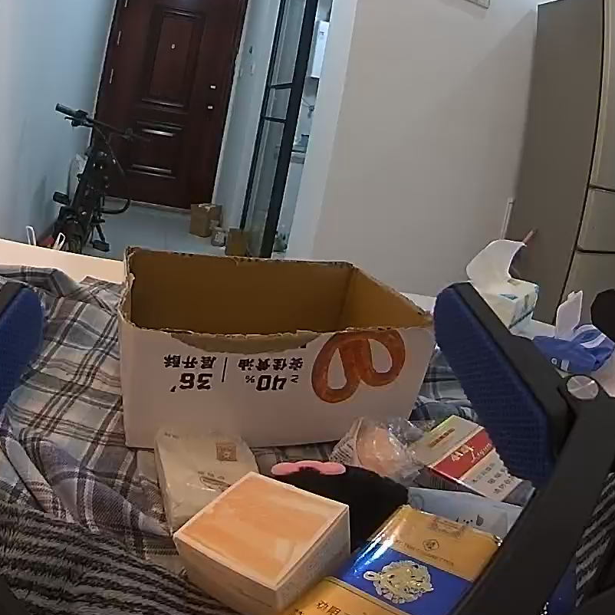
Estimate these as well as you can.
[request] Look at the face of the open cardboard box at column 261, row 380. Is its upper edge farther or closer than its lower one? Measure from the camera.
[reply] Closer
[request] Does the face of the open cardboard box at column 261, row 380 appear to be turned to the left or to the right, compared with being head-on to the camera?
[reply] Right
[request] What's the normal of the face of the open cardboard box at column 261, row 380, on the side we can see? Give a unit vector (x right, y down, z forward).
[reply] [0.35, 0.39, -0.85]
